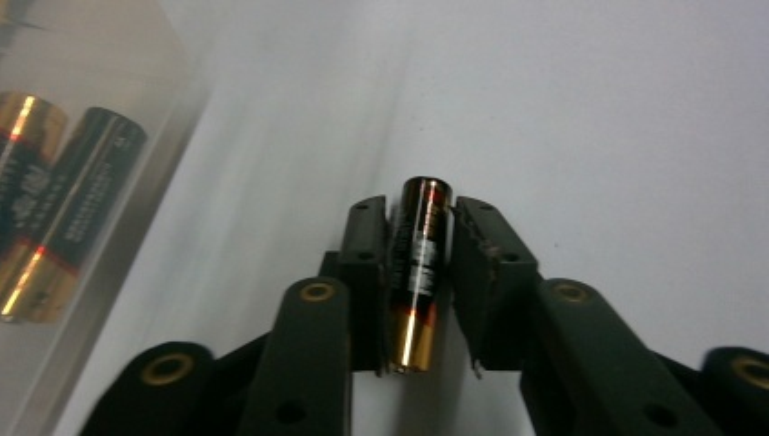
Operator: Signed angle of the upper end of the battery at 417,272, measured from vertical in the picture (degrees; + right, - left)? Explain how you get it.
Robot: Ends: upper 425,177; lower 408,372
Result: 5
